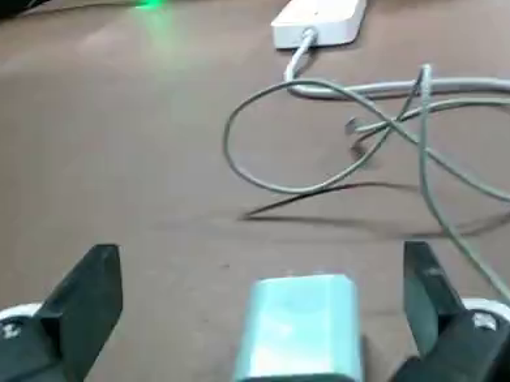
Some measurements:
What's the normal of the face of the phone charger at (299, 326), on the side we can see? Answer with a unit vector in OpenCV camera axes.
(-0.19, -0.81, -0.56)

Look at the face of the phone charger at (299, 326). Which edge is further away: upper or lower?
upper

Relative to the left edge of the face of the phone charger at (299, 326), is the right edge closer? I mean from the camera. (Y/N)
Y

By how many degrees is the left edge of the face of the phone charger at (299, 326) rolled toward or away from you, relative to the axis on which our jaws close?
8° away

